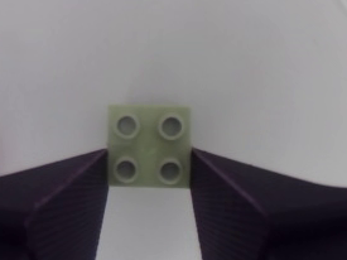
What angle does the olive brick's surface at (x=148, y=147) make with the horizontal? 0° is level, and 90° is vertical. 2 degrees.
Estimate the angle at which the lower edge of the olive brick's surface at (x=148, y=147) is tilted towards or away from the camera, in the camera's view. 7 degrees away.
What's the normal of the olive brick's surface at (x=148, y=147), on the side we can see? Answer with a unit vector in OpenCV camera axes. [-0.01, 0.07, -1.00]
